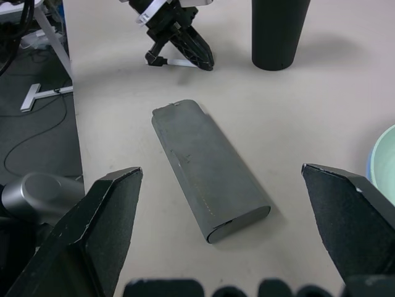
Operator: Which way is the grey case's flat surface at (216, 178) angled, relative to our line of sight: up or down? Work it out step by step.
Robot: Normal (right, down, forward): [-0.10, -0.67, -0.74]
Result: up
